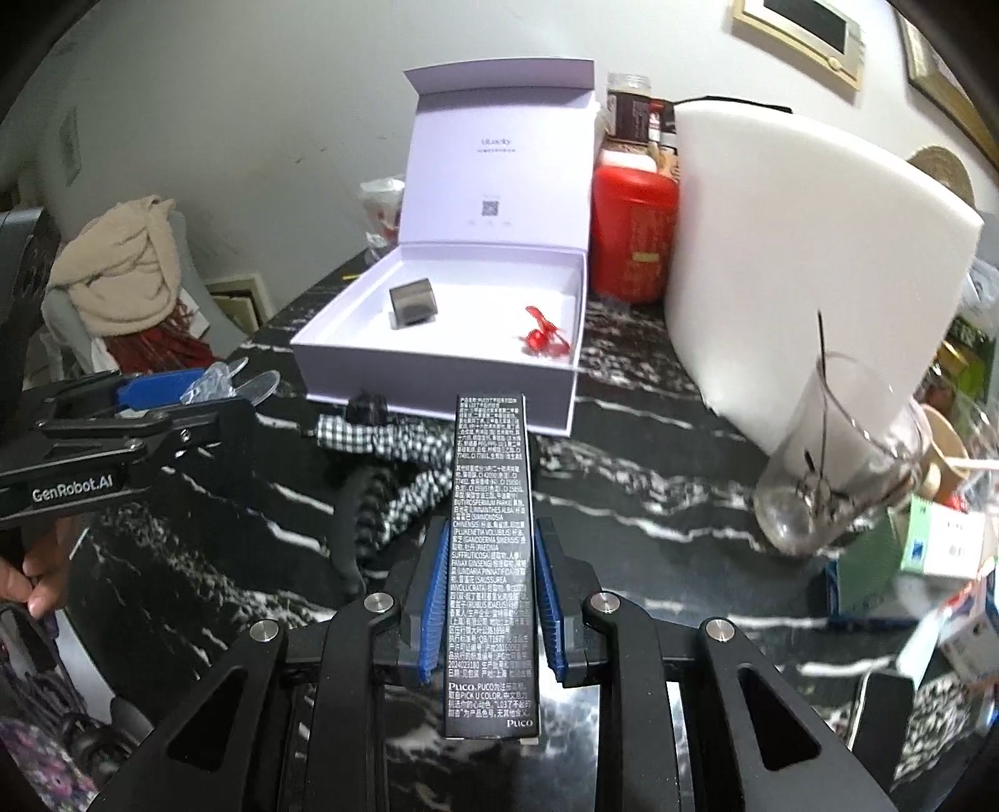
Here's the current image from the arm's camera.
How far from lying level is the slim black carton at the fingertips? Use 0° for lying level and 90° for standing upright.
4 degrees
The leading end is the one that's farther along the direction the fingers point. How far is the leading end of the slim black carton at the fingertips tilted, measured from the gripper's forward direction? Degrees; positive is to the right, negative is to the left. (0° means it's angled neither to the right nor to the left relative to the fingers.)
0
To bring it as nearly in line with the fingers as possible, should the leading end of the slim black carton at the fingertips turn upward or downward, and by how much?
turn it 35 degrees downward
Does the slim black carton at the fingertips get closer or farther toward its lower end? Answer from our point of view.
closer
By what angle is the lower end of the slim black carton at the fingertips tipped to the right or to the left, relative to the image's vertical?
0 degrees
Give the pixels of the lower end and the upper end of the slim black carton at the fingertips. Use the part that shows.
(491,739) and (492,394)
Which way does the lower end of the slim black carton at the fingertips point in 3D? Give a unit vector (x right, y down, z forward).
[0.01, 0.73, -0.68]
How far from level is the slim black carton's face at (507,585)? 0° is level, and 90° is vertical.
5 degrees
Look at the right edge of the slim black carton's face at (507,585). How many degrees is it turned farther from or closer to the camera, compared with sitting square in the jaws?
1 degree closer to the camera
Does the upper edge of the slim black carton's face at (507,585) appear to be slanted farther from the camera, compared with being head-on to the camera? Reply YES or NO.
YES
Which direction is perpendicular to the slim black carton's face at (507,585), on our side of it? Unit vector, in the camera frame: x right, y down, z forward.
[0.00, -0.68, -0.73]
